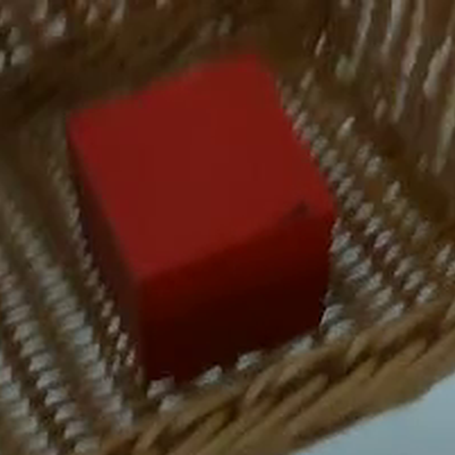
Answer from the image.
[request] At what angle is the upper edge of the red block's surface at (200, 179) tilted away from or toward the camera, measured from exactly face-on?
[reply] 36 deg away
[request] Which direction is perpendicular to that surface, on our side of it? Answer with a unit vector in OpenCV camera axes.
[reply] [-0.05, -0.56, -0.82]
